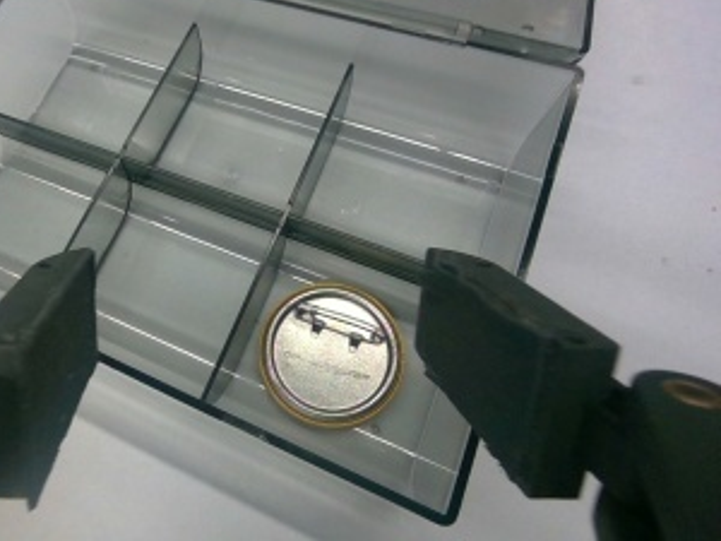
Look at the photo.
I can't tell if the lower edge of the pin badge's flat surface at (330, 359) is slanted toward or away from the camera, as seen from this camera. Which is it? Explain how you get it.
Normal (right, down, forward): (0.12, -0.34, -0.93)
Result: toward
